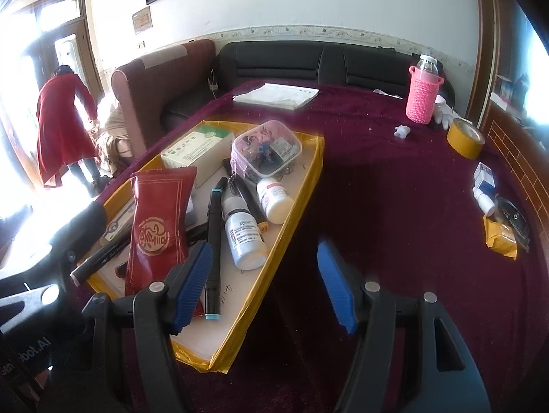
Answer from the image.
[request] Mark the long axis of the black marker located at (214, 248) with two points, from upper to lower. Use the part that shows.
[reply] (218, 176) and (214, 319)
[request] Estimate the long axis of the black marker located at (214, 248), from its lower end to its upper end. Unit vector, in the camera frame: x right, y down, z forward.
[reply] [-0.11, -0.82, 0.56]
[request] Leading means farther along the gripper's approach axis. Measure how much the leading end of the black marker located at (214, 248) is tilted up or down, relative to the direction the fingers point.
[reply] 37 deg up.
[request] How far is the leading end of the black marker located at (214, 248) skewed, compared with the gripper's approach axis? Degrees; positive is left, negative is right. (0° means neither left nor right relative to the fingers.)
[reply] 6
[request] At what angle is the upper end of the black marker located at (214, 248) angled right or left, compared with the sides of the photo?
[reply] 2 deg right.
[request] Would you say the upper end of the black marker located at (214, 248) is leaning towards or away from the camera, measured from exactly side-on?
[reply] Away.
